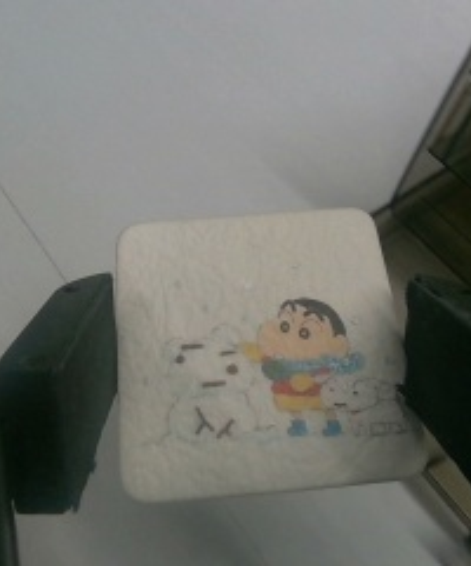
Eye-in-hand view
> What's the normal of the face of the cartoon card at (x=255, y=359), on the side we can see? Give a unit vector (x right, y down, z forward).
(0.03, -0.38, -0.92)
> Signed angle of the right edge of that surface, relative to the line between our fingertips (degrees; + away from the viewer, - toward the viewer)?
-1
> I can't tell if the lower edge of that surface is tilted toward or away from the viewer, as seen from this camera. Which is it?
toward the viewer
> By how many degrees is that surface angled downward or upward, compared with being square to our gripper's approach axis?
upward by 41°
